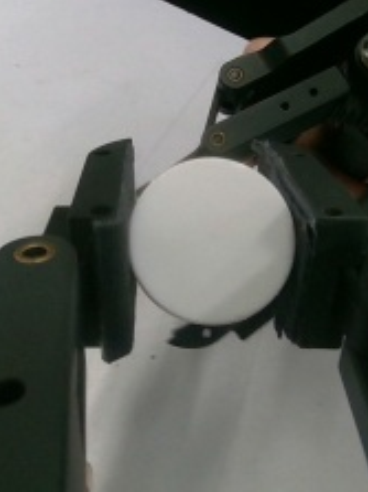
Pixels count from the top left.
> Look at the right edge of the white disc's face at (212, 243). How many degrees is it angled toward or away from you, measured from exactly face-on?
5 degrees away from me
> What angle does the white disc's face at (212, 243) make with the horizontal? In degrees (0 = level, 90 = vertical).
38 degrees
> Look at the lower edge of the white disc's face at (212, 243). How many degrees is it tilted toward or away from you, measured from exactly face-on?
6 degrees toward me
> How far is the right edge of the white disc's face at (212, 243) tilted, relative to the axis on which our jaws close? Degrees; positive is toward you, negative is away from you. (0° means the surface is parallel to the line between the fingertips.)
1
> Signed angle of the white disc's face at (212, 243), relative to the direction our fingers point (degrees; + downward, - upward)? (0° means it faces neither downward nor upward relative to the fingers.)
-26
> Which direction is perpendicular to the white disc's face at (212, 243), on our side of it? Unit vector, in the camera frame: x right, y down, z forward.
(0.03, -0.10, -0.99)
